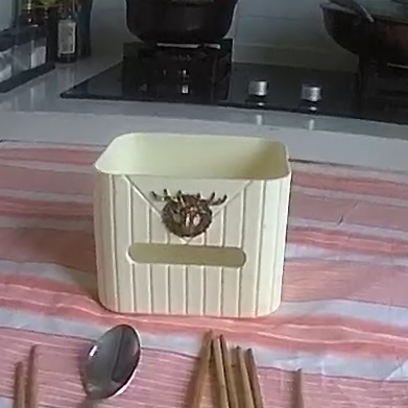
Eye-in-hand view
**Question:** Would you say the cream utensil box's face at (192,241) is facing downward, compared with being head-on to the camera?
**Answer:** yes

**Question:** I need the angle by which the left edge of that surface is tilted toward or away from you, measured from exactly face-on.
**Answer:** 5 degrees away from me

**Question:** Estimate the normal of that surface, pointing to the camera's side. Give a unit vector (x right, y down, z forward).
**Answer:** (-0.07, 0.36, -0.93)

